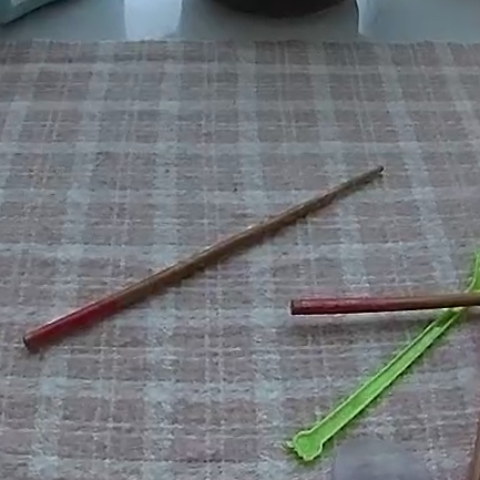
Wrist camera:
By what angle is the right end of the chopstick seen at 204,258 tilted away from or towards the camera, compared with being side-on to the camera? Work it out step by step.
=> Ends: right 383,167; left 24,344
Axis, left to right (right, down, forward): (0.83, -0.41, 0.38)
Result: away by 21°
